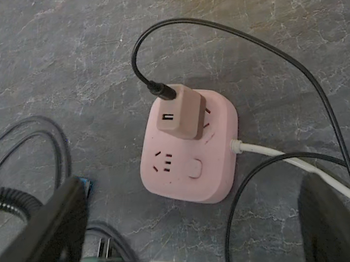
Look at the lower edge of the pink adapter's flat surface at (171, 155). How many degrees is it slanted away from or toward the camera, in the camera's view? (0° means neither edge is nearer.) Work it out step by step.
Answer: Normal (right, down, forward): x=-0.55, y=-0.21, z=-0.81
Result: 11 degrees toward.
